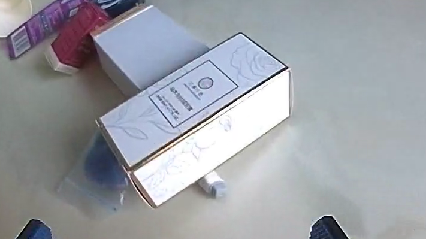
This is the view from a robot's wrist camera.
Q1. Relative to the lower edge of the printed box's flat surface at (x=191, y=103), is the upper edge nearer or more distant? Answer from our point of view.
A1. more distant

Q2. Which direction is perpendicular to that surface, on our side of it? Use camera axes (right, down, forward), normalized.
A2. [-0.16, -0.60, -0.79]

